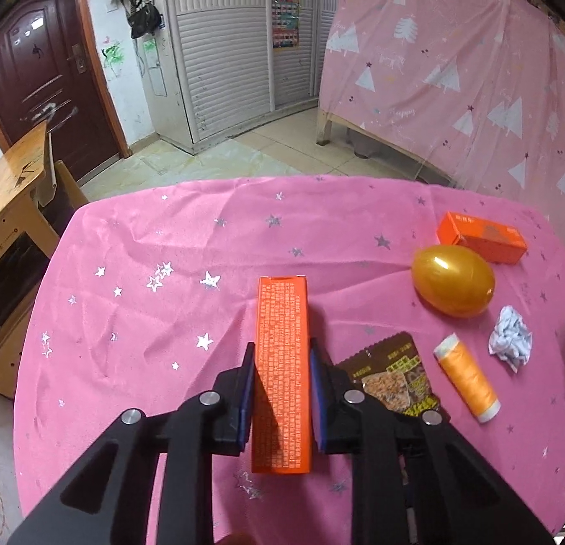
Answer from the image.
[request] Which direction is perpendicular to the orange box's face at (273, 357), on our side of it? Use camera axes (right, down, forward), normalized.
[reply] [-0.08, -0.58, -0.81]
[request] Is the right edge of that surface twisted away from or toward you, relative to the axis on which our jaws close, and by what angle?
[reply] 6 degrees toward
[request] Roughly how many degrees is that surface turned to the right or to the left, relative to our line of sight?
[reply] 7 degrees left
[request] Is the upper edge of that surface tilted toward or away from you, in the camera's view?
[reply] Away
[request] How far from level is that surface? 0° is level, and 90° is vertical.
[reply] 5 degrees
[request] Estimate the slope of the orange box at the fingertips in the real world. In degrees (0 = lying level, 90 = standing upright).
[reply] 2 degrees
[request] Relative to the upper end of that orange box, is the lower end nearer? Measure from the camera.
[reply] Yes
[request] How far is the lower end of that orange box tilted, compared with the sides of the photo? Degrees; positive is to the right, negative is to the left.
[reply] 0
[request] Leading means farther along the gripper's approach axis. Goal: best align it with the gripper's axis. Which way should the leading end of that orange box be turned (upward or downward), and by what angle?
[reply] Turn it 43 degrees down
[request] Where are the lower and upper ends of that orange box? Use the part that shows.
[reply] (281, 473) and (280, 276)
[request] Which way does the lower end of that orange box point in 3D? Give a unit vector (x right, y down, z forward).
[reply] [0.01, 0.82, -0.57]
